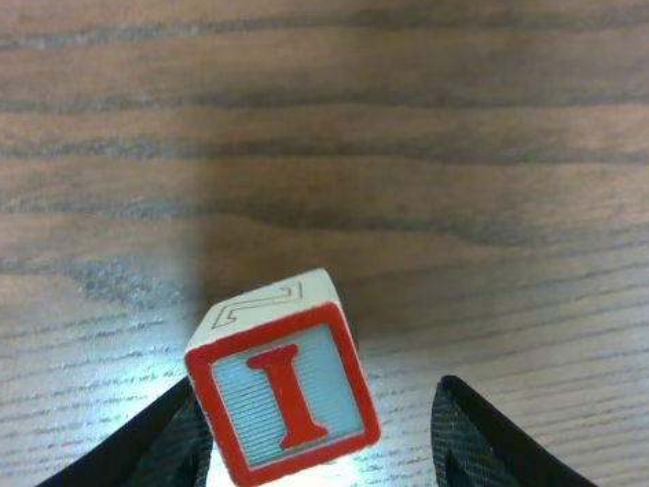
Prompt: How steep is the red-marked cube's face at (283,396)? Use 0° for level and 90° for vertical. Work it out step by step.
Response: Normal (right, down, forward): [0.08, 0.10, -0.99]
Up: [0.08, 0.13, -0.99]
Result: 2°

